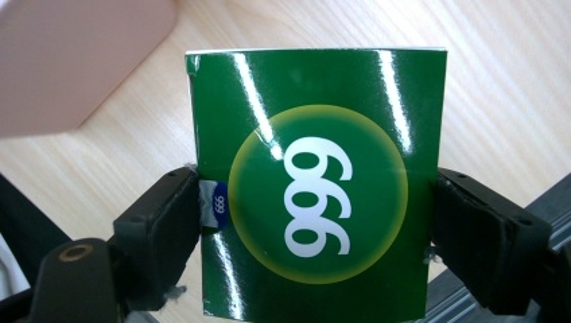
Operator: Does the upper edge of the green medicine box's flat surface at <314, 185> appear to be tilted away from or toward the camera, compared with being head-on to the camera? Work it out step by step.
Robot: Normal (right, down, forward): (-0.07, 0.17, -0.98)
Result: Toward the camera.
